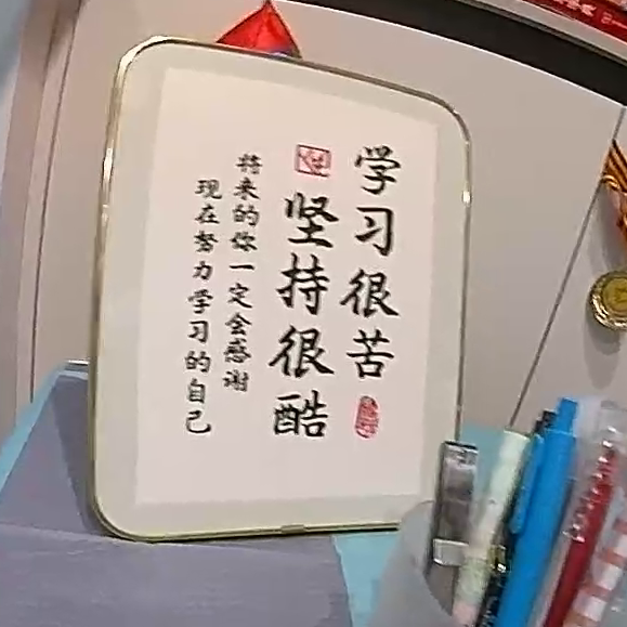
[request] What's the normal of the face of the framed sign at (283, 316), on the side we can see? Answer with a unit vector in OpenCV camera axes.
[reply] [0.41, -0.09, -0.91]
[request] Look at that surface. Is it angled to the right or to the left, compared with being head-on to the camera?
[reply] To the right
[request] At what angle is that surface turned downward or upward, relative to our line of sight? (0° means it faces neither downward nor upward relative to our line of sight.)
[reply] 6° upward
